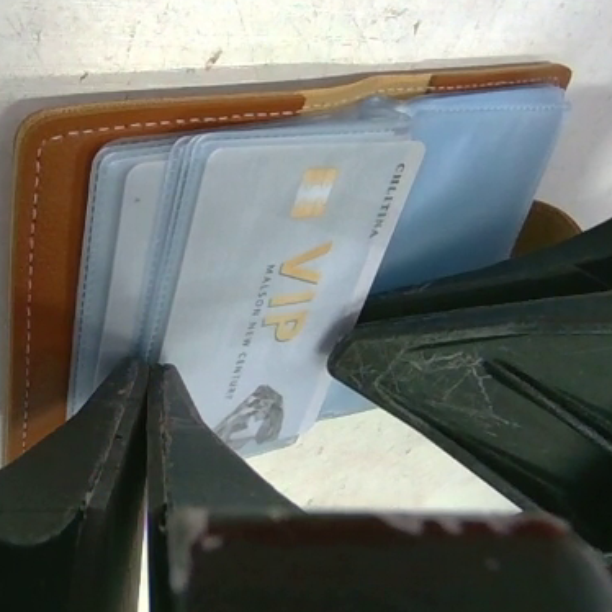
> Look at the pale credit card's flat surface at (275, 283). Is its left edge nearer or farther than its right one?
Nearer
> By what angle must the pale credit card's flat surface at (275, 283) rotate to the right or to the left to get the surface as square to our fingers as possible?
Turn it to the left by 28°
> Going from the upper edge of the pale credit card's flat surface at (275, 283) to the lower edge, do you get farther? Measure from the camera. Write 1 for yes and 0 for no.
1
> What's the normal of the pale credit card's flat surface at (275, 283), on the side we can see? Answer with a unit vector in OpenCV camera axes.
x=0.57, y=0.57, z=-0.60
